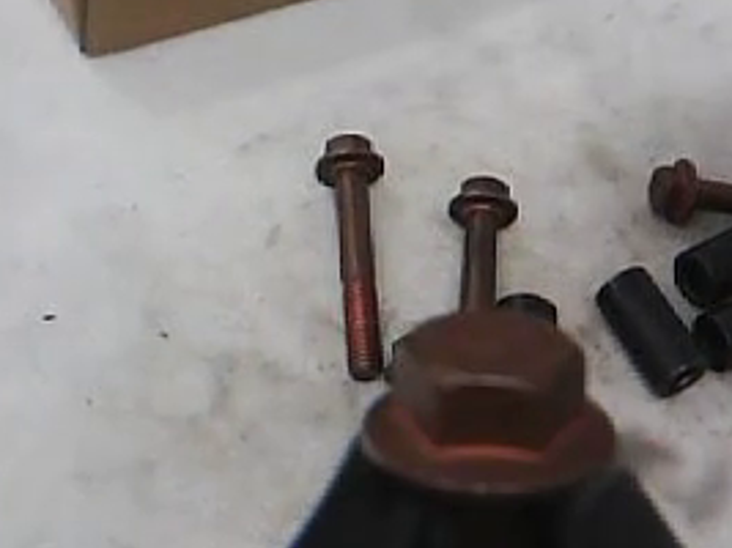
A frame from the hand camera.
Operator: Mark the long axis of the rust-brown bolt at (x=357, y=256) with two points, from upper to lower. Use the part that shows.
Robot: (x=347, y=134) and (x=367, y=379)
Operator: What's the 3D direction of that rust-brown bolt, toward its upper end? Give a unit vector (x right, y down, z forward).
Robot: x=-0.08, y=-0.87, z=0.48
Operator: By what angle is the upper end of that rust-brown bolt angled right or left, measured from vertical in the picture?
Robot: 5 degrees left
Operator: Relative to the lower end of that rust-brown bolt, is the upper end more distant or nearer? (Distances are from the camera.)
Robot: More distant
